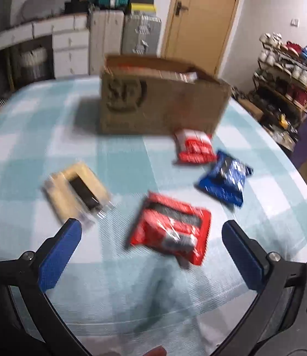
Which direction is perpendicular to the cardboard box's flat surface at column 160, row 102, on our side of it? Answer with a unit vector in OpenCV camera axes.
(0.17, 0.77, -0.61)
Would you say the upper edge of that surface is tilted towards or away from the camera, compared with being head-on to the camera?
Towards the camera
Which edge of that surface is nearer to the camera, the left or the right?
The left edge
